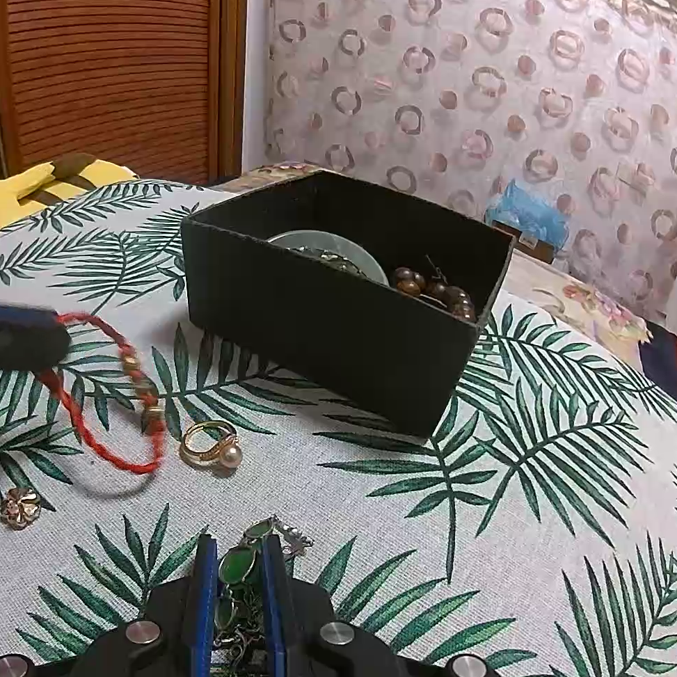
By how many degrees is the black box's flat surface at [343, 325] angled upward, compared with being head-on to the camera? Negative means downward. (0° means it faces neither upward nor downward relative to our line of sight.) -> -30
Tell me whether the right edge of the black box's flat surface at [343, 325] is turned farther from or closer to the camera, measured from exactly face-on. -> Closer.
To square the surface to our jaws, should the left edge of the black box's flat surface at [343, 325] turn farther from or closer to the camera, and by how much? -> Turn it 37 degrees closer to the camera.
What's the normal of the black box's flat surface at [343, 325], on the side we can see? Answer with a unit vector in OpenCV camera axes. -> [-0.46, 0.47, -0.75]
